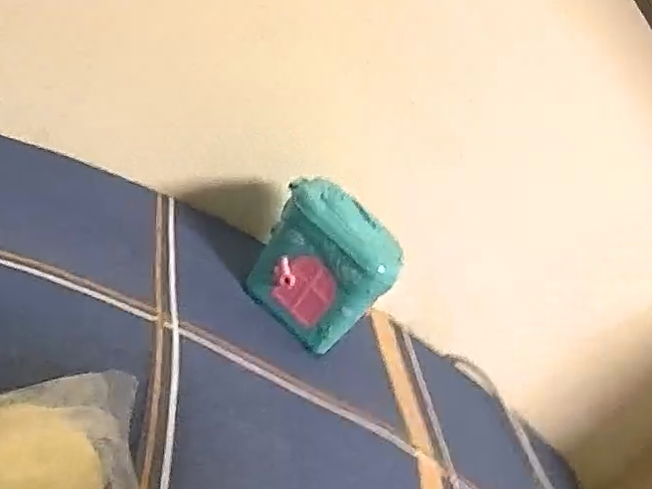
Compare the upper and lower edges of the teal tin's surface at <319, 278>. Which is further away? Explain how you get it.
Normal (right, down, forward): [-0.27, 0.30, -0.92]
Result: The lower edge.

